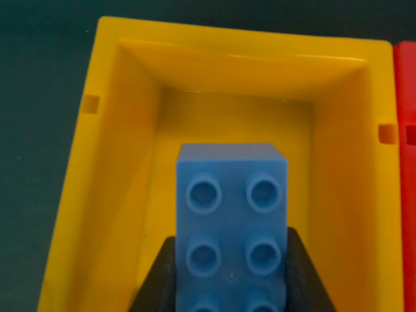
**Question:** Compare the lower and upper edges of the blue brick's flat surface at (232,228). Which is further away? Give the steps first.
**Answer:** Normal (right, down, forward): (-0.02, 0.23, -0.97)
Result: Lower

